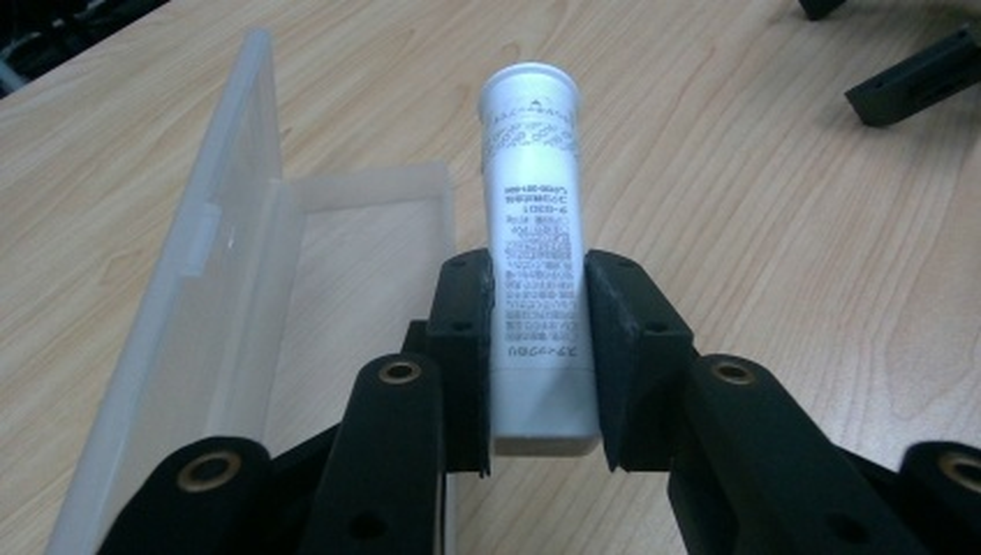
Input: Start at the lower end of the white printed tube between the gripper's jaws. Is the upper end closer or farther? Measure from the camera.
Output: Farther
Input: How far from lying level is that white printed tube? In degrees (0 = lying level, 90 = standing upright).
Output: 10°
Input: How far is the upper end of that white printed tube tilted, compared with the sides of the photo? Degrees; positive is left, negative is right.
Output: 3
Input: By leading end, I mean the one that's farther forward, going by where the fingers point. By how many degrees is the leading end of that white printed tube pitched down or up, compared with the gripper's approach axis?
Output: Up by 50°
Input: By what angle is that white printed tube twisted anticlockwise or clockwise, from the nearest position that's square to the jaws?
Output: Anticlockwise by 1°
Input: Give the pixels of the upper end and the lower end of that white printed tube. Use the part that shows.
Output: [528, 63] and [548, 454]
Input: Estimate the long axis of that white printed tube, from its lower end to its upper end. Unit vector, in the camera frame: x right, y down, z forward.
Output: (-0.01, -0.92, 0.38)
